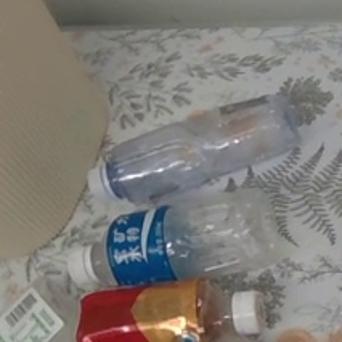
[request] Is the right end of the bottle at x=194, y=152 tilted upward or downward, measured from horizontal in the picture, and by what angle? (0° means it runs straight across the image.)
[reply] Up by 20°
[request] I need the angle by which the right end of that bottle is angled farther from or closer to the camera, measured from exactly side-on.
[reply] Closer by 8°
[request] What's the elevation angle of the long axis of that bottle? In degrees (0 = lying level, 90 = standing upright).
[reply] 2°
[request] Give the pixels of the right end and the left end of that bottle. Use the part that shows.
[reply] x=295, y=115 and x=91, y=190
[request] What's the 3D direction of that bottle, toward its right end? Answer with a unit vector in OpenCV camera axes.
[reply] [0.92, -0.35, -0.17]
